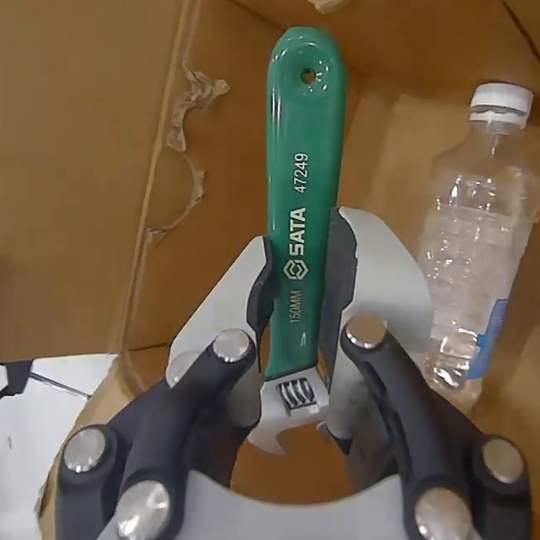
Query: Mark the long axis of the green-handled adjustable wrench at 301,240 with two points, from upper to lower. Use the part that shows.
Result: 308,28 and 291,452
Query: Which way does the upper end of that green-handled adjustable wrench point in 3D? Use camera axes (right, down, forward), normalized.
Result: x=0.01, y=-0.90, z=-0.43
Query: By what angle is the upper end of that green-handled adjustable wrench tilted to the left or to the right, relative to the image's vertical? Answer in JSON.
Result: {"direction": "right", "degrees": 2}
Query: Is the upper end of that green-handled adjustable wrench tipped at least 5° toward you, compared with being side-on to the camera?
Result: Yes
